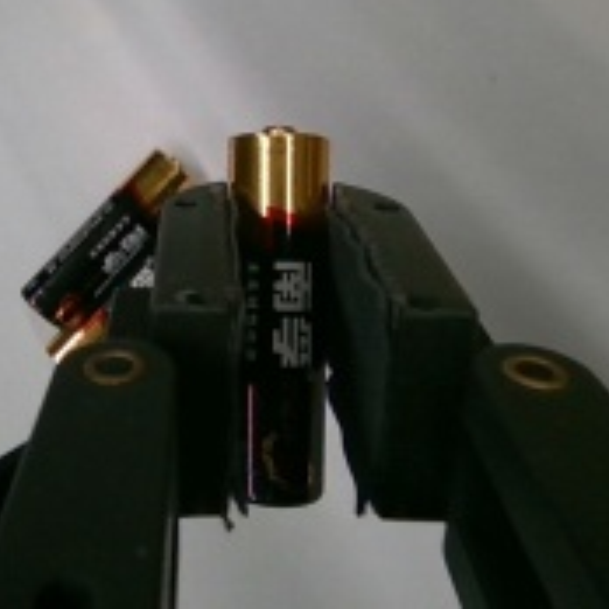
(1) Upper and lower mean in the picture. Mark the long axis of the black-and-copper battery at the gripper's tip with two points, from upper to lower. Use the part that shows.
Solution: (283,127) and (283,505)
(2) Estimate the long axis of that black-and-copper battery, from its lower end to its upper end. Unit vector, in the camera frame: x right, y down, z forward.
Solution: (0.00, -1.00, 0.04)
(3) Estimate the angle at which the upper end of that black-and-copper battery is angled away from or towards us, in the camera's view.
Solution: 2° away from us
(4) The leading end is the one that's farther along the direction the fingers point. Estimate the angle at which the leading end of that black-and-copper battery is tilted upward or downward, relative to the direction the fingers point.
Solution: 61° upward
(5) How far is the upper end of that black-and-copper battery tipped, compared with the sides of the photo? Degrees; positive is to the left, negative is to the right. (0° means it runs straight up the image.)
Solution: 0
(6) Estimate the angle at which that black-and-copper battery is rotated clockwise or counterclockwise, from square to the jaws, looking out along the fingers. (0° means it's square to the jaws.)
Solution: 1° clockwise
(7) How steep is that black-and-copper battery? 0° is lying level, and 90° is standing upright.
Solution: 8°
